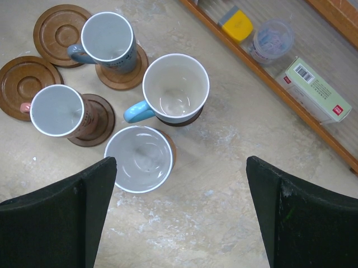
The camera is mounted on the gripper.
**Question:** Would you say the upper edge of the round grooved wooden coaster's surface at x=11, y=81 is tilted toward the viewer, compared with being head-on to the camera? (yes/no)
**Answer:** No

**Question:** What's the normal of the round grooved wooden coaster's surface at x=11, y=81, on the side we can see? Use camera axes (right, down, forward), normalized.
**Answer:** (0.04, -0.09, -1.00)

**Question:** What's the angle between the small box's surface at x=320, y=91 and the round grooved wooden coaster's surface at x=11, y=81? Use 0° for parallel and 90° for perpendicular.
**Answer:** 6°

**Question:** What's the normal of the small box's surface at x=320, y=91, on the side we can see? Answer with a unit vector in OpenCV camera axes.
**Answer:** (-0.06, -0.05, -1.00)

